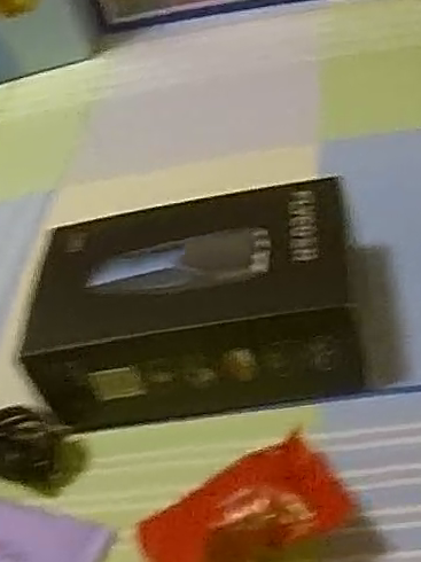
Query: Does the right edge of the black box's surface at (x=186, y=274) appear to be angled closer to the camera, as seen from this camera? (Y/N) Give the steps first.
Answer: Normal (right, down, forward): x=-0.24, y=-0.71, z=-0.66
Result: Y
